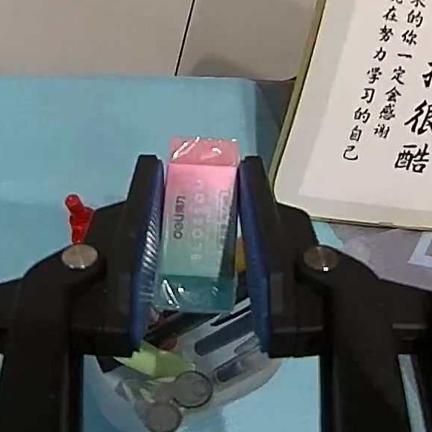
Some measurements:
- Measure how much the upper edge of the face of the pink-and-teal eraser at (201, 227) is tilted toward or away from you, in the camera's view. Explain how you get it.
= Normal (right, down, forward): x=-0.01, y=-0.16, z=-0.99
Result: 8° away
